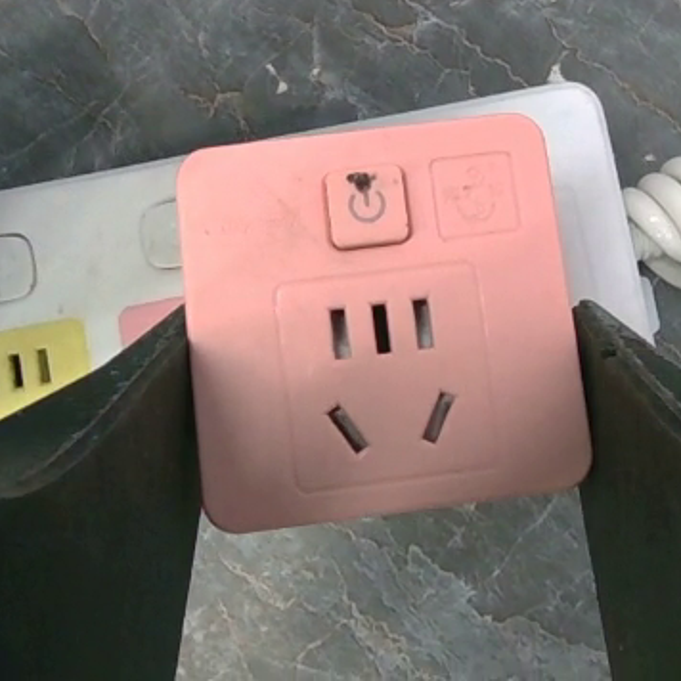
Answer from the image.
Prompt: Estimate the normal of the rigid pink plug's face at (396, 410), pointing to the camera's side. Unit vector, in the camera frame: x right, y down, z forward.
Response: [-0.03, 0.00, -1.00]

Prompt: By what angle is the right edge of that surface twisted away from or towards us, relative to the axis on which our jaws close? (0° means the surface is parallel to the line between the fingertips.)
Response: Away by 3 degrees

